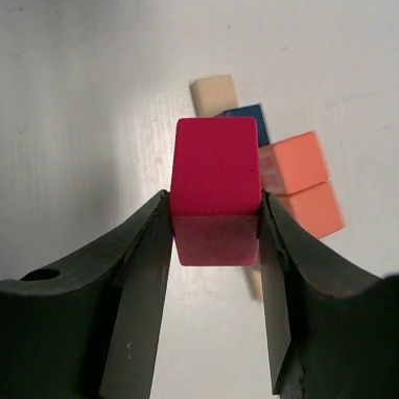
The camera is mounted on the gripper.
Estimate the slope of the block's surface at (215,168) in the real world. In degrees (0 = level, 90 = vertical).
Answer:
38 deg
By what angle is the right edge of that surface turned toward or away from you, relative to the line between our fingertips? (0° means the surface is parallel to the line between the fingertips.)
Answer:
0 deg
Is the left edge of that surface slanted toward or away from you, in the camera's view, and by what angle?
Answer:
Away by 2 deg
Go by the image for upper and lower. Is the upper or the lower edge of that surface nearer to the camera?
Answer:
Lower
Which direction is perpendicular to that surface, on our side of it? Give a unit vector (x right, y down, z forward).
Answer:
[-0.06, -0.53, -0.85]
